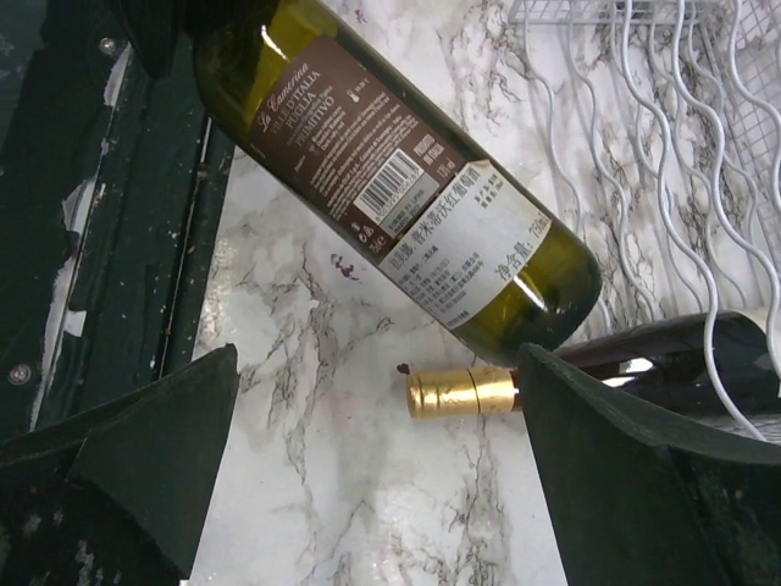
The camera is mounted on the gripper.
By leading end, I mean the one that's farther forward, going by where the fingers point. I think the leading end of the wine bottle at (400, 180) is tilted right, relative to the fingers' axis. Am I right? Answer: No.
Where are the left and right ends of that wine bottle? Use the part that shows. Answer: (207, 2) and (568, 336)
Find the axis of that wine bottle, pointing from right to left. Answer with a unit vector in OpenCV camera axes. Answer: (-0.74, -0.67, -0.07)
